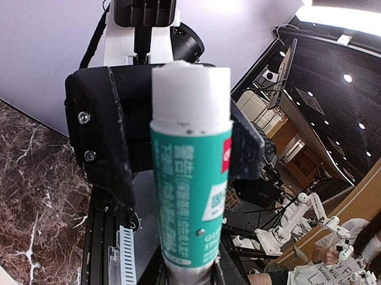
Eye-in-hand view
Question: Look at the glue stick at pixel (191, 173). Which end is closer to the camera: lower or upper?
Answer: The upper end

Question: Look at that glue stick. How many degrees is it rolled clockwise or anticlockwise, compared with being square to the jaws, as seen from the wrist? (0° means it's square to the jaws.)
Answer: 2 degrees clockwise

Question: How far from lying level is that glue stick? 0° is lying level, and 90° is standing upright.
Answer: 53 degrees

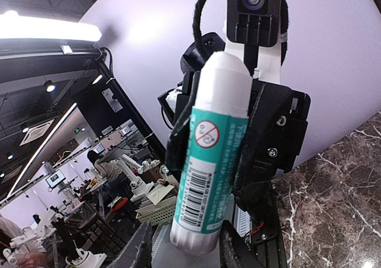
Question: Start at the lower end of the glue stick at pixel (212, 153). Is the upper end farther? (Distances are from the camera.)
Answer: No

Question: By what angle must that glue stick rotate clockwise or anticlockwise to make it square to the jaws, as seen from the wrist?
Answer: Turn it 9 degrees anticlockwise

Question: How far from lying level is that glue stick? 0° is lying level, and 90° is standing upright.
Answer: 47 degrees

